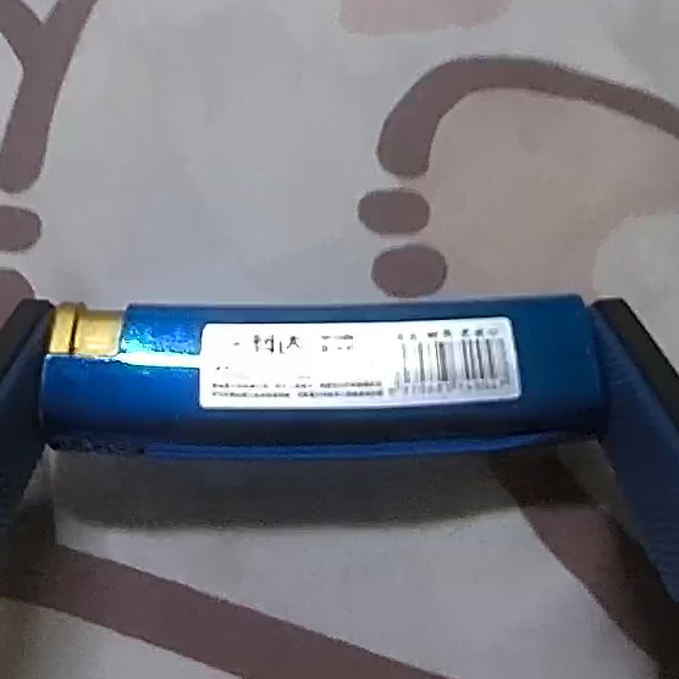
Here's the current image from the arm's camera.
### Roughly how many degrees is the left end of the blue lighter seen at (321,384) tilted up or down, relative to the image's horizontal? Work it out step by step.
Ends: left (39,380); right (602,361)
Result: 2 deg down

